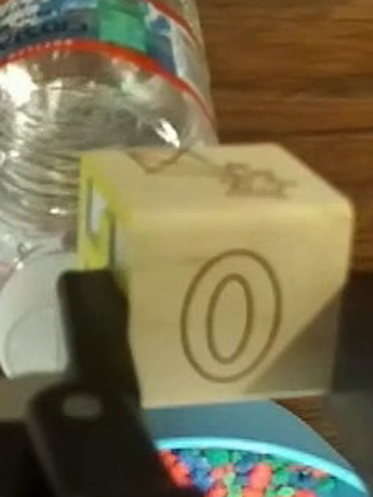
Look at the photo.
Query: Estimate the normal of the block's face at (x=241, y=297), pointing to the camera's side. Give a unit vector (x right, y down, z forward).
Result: (0.29, 0.36, -0.89)
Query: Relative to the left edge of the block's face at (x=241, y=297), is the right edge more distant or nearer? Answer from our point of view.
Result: more distant
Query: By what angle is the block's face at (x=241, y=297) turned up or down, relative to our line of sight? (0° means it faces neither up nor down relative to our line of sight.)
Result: down by 25 degrees
